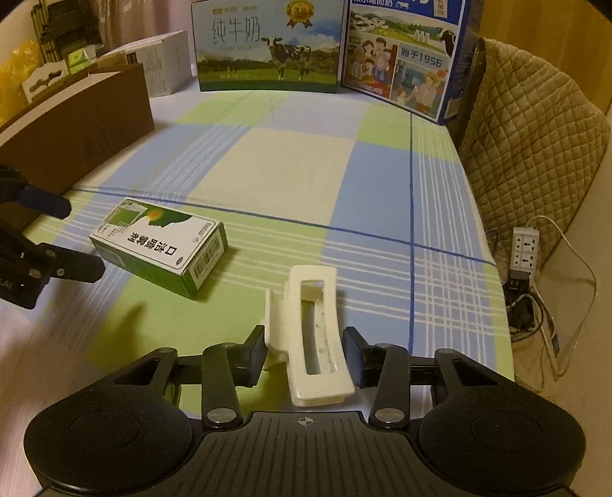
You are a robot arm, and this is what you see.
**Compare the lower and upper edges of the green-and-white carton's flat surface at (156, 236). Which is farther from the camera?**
upper

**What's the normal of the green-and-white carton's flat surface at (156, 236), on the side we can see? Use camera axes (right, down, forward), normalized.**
x=0.04, y=-0.66, z=-0.75

